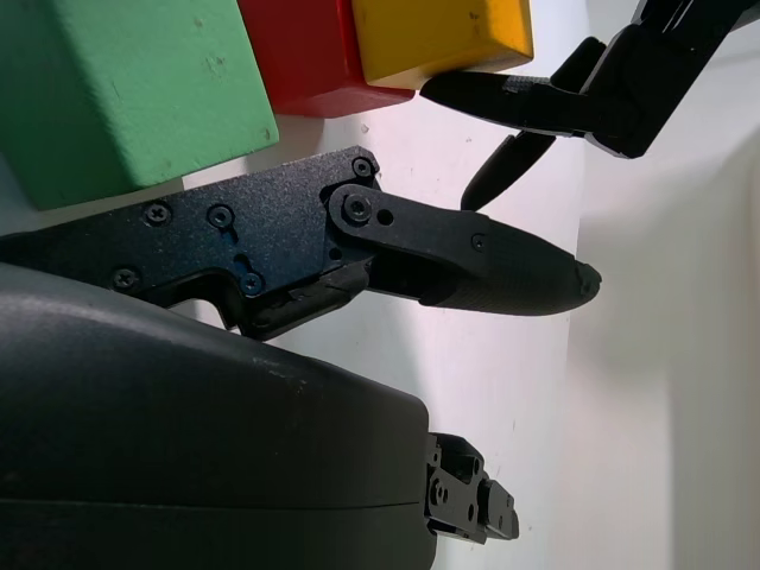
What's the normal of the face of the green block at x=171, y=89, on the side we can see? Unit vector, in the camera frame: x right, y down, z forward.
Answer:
(0.83, -0.01, -0.56)
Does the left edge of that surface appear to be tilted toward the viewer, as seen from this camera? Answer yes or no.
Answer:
yes
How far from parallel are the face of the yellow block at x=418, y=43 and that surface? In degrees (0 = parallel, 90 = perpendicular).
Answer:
90°
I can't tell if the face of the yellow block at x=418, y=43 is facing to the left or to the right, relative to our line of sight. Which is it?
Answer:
to the left
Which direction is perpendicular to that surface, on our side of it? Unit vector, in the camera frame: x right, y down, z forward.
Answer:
(-0.52, 0.34, -0.79)
